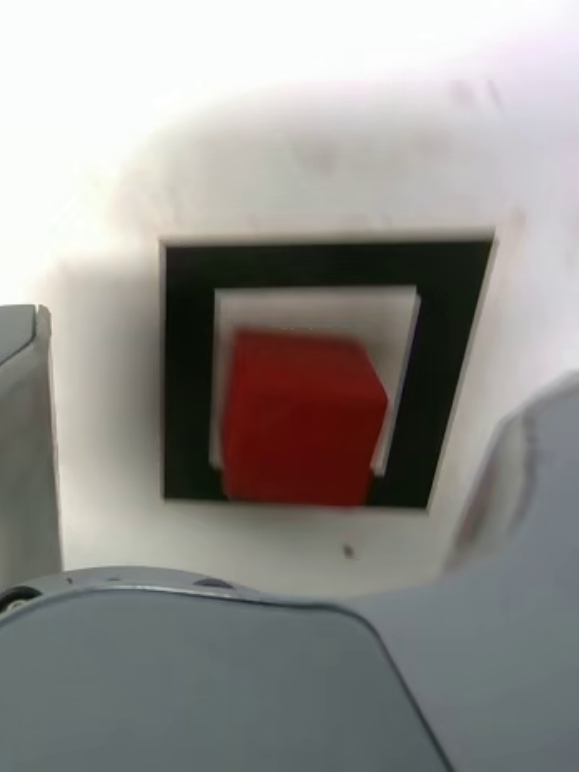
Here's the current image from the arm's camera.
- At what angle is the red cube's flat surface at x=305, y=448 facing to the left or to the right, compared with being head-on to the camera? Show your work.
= Normal (right, down, forward): [0.12, 0.47, -0.88]
Result: 9 degrees right.
